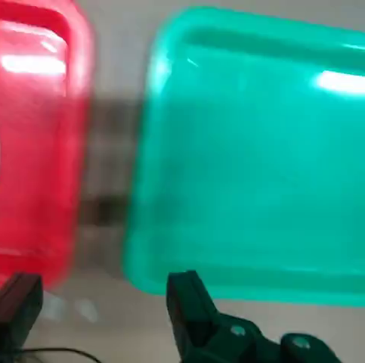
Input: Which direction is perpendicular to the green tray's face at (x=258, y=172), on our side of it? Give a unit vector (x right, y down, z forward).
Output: (0.25, 0.30, -0.92)
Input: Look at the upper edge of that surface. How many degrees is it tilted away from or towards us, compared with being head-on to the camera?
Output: 18 degrees towards
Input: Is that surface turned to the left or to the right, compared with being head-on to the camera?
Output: right
